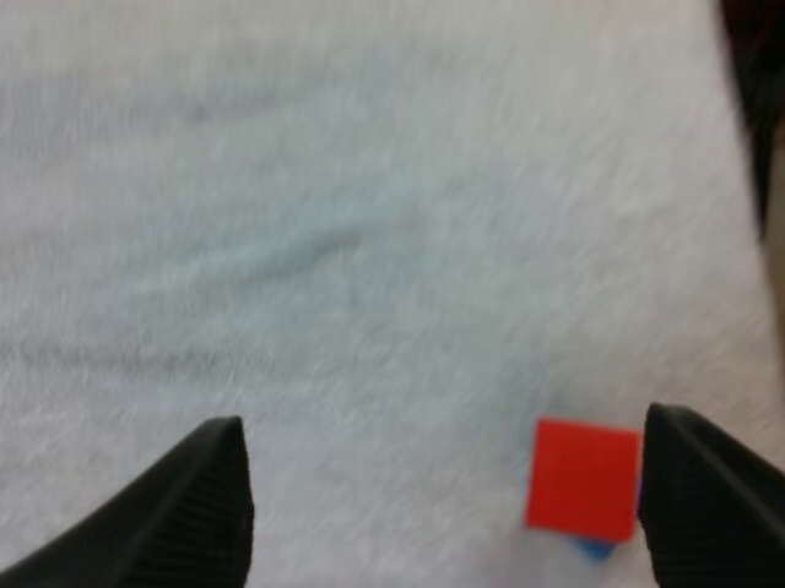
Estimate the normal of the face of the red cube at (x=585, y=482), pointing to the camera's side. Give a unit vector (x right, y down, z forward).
(-0.17, -0.28, -0.95)
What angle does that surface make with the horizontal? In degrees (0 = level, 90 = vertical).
3 deg
